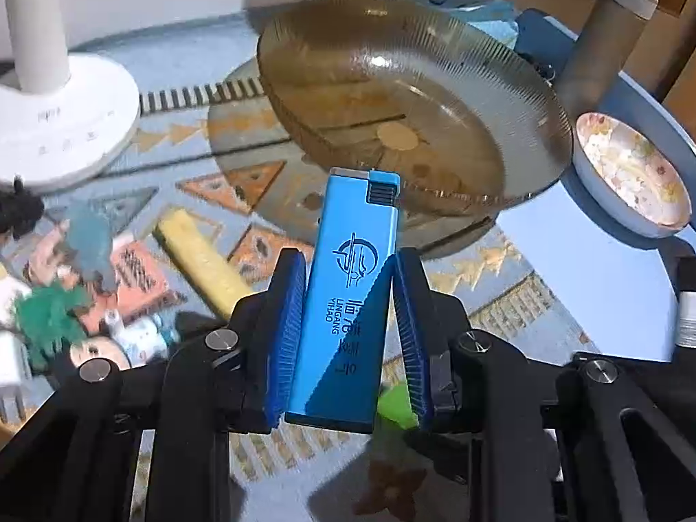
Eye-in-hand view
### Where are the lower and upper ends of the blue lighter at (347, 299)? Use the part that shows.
(324, 428) and (370, 169)

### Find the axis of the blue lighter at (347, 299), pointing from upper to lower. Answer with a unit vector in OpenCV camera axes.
[-0.17, 0.93, -0.33]

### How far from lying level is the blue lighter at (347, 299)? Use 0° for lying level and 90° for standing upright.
14 degrees

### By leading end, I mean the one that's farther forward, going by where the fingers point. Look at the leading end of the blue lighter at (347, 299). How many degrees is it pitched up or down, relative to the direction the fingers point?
Up by 41 degrees

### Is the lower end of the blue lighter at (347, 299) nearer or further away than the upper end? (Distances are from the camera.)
Nearer

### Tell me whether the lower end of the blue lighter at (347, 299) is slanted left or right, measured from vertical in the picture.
Left

